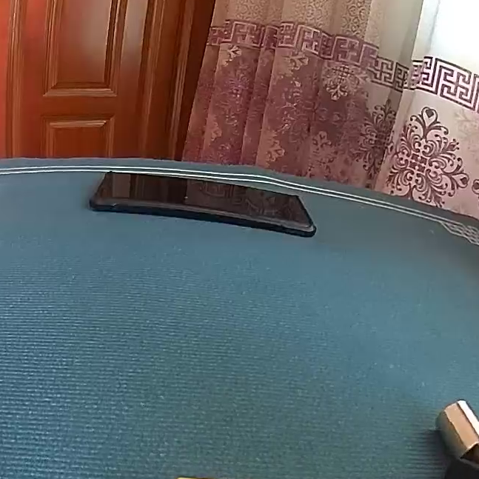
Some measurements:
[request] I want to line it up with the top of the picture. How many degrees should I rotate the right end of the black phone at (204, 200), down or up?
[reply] turn it 8° up
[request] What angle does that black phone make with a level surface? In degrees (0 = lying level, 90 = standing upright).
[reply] 1°
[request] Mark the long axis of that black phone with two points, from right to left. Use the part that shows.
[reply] (317, 221) and (90, 189)
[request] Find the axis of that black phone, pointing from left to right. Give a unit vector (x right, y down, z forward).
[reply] (0.98, 0.16, 0.14)
